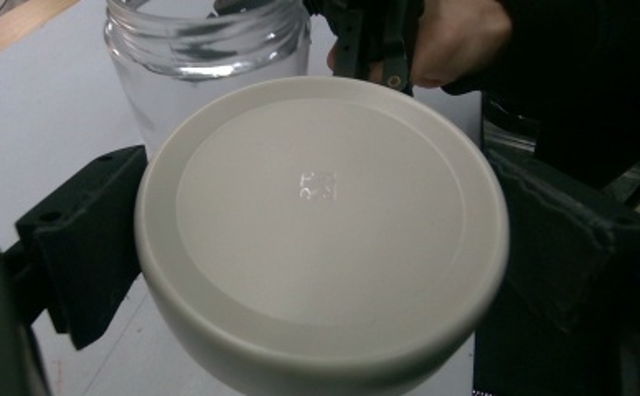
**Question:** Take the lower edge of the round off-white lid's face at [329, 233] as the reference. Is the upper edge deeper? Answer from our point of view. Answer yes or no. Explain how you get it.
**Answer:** Normal (right, down, forward): (0.05, -0.55, -0.83)
Result: yes

